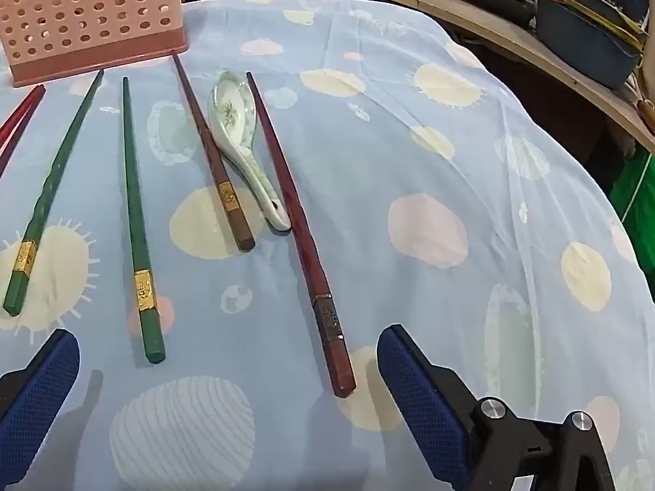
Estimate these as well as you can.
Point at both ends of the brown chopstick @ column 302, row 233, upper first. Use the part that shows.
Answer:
column 247, row 72 and column 346, row 396
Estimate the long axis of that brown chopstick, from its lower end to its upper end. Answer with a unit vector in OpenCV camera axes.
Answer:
[-0.27, -0.77, 0.57]
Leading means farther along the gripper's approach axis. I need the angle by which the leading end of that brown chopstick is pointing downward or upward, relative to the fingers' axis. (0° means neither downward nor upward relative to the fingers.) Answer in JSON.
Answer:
{"direction": "up", "degrees": 34}
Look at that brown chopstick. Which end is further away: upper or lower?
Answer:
the upper end
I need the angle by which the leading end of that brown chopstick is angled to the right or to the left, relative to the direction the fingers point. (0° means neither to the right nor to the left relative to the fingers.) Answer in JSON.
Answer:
{"direction": "left", "degrees": 7}
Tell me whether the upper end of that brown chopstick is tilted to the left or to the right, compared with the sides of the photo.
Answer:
left
